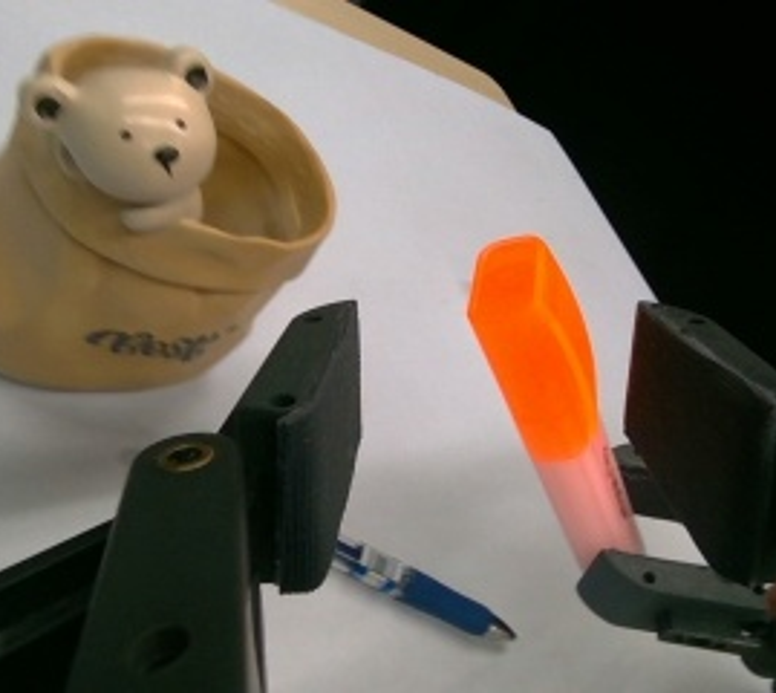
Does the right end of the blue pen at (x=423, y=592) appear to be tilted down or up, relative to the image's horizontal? Down.
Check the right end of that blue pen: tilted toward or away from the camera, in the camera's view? Away from the camera.
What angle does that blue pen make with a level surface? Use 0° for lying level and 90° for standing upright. 1 degree.
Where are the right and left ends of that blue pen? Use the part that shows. (x=514, y=637) and (x=335, y=548)
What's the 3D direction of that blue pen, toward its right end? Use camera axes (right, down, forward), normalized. (0.77, 0.54, 0.33)
